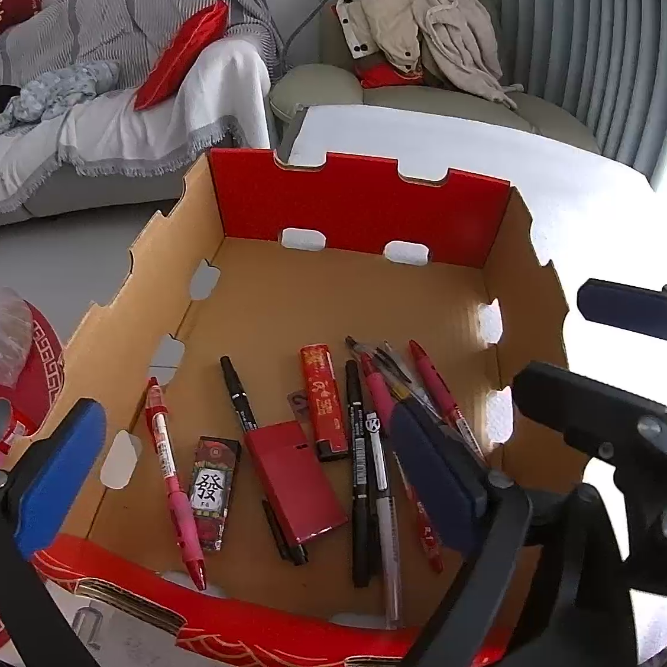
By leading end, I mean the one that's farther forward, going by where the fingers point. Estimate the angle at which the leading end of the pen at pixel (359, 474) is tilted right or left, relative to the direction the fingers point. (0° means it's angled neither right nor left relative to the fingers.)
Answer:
Right by 5 degrees.
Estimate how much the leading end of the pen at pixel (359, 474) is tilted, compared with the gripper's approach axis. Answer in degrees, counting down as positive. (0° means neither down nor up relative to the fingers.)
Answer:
-37
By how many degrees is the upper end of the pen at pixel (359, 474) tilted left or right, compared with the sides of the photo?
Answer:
Left by 2 degrees.
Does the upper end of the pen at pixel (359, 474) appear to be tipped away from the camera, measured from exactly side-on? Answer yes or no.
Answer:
Yes.
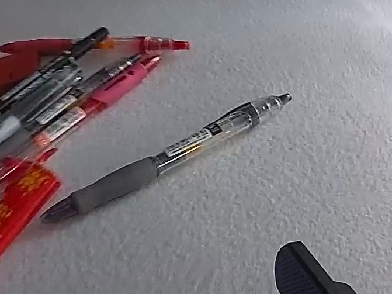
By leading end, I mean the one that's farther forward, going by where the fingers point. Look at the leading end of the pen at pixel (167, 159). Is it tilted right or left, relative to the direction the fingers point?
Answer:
Right.
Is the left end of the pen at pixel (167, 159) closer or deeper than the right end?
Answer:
Closer.
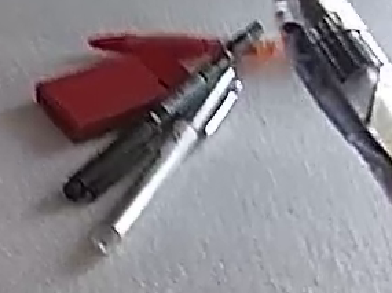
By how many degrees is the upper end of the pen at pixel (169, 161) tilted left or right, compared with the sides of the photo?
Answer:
Right by 39 degrees.
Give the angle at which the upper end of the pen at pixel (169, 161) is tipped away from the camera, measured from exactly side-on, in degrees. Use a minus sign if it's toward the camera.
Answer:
48
